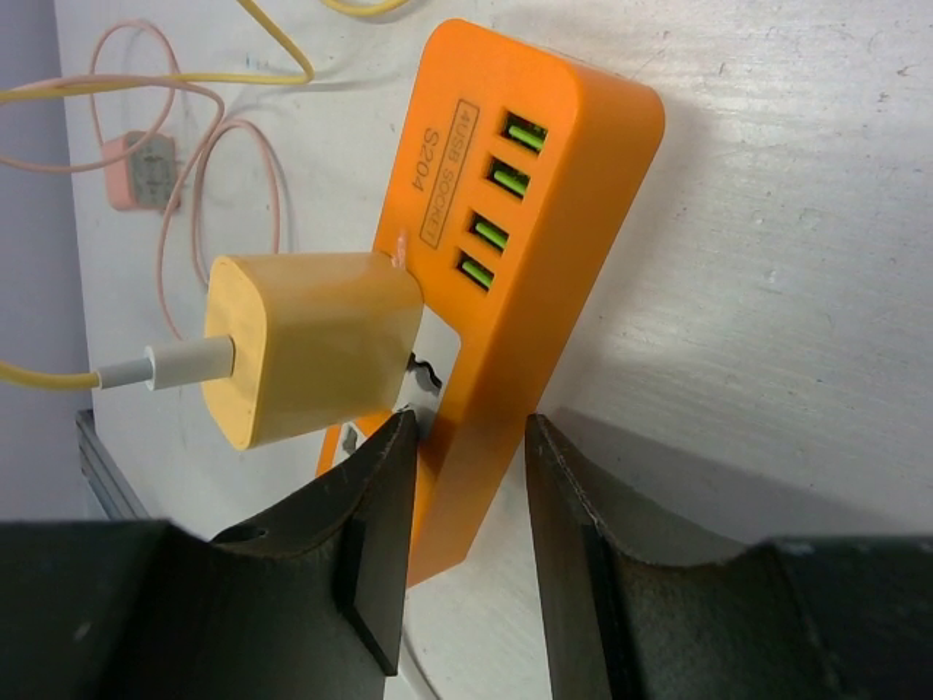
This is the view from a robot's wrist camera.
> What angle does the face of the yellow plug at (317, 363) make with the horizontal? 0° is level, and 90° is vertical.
87 degrees
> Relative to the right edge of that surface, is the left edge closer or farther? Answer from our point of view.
closer
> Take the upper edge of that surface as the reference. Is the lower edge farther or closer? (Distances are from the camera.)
farther
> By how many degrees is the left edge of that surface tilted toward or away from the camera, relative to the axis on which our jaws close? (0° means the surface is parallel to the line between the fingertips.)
toward by 39 degrees
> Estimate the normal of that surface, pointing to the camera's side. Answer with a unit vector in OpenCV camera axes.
x=0.61, y=0.49, z=-0.62
